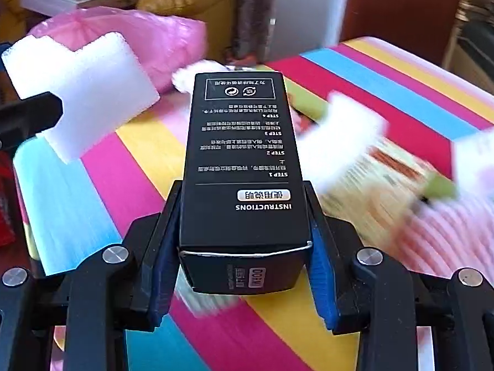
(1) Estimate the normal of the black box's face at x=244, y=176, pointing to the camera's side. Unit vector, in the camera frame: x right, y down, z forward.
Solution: [0.03, -0.56, -0.82]
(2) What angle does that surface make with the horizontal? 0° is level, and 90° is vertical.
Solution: 10 degrees
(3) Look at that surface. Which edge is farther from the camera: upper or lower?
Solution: the upper edge
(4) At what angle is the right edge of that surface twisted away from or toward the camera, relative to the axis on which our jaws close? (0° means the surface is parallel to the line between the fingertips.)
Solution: away from the camera by 1 degree
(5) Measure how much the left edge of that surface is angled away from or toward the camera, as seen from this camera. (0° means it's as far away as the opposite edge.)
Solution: toward the camera by 2 degrees
